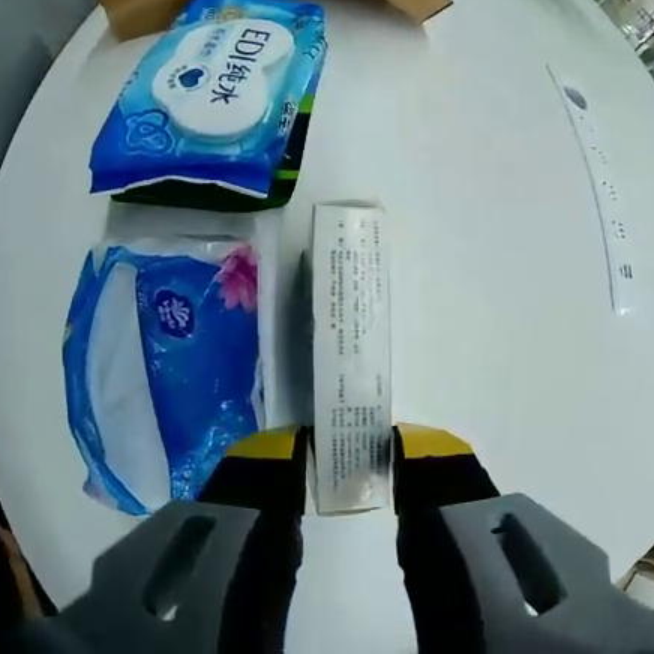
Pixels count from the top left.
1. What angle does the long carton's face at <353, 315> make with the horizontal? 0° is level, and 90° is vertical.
4°
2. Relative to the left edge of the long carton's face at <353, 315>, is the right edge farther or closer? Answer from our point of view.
farther
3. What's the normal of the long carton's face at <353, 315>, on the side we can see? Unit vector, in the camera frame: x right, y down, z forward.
[0.15, 0.00, -0.99]
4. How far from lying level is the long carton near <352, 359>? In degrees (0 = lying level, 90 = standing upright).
1°
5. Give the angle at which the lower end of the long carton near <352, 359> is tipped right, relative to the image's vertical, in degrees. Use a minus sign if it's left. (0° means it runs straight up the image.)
0
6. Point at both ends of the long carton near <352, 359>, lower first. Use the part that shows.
<353, 515> and <351, 201>
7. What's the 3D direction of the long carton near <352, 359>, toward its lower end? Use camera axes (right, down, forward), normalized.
[0.00, 1.00, -0.04]
